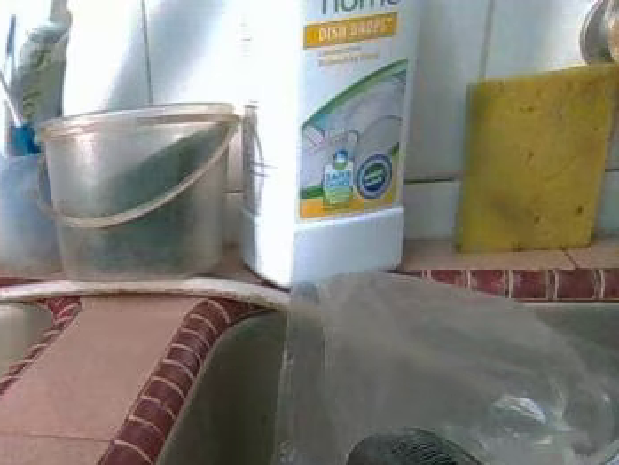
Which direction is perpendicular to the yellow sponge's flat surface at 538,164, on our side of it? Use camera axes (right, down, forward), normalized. [-0.02, 0.16, -0.99]
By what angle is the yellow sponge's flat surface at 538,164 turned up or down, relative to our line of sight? 6 deg down
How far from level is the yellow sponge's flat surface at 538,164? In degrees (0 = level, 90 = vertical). 85 deg
